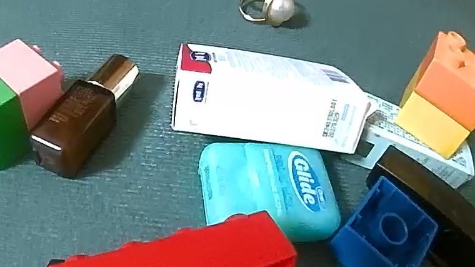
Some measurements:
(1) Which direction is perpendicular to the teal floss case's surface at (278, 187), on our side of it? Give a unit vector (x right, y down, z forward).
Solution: x=0.19, y=-0.64, z=-0.74
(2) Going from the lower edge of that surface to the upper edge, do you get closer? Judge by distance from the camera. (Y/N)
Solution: N
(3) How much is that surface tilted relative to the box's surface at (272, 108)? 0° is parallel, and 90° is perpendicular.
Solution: 63°
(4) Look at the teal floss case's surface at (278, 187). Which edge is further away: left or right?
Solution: the right edge
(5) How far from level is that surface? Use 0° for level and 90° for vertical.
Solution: 1°
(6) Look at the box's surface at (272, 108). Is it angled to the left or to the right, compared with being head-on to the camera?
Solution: to the right
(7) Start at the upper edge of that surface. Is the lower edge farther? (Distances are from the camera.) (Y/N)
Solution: Y
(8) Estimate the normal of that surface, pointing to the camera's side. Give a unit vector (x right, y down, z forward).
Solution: x=0.11, y=0.38, z=-0.92
